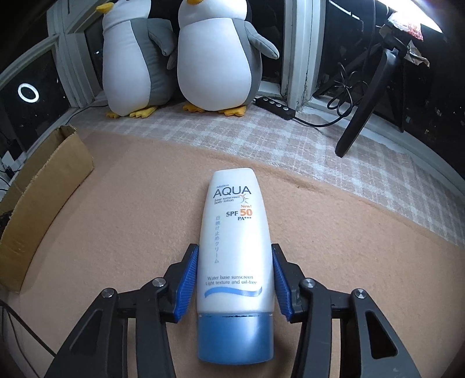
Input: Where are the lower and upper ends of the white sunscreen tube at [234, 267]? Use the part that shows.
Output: [236, 364] and [233, 168]
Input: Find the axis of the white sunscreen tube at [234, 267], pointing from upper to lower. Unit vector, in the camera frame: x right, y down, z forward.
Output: [0.01, 0.76, -0.65]
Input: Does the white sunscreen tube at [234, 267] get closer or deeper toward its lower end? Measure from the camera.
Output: closer
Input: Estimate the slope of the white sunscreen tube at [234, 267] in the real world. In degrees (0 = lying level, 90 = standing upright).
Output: 1 degree
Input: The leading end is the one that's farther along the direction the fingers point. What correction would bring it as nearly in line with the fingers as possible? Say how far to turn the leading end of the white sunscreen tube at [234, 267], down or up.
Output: turn it 39 degrees down
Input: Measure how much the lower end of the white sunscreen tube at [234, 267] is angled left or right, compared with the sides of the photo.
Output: 1 degree right
